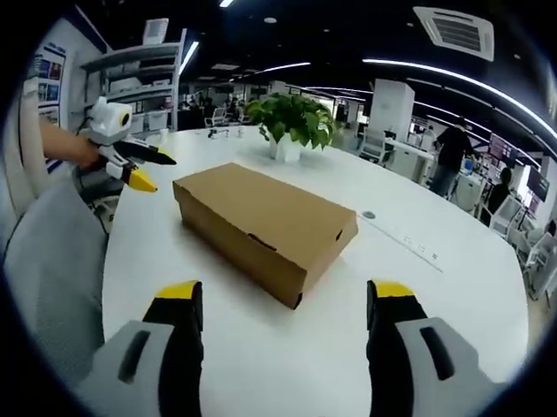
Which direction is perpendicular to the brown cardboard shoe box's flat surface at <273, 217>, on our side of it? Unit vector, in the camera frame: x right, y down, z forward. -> [0.08, -0.85, -0.52]
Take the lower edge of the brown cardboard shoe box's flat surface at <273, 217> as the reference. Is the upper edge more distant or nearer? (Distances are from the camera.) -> More distant
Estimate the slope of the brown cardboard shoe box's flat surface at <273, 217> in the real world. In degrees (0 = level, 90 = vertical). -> 1°
